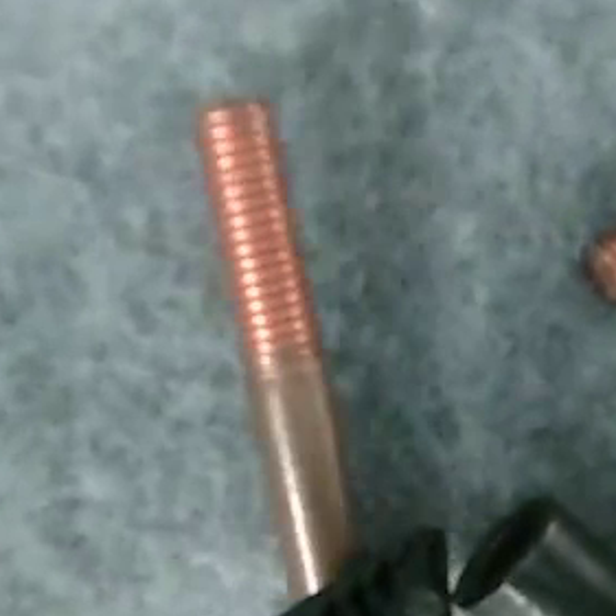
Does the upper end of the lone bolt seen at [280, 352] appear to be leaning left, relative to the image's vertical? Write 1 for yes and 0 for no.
1

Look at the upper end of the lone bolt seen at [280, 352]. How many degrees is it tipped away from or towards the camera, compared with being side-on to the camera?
Towards by 8°

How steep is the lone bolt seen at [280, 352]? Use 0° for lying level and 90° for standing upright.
3°

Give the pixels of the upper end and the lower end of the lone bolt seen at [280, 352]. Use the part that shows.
[232, 103] and [326, 591]

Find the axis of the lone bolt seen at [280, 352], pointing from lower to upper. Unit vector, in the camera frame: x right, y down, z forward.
x=-0.17, y=-0.98, z=-0.09

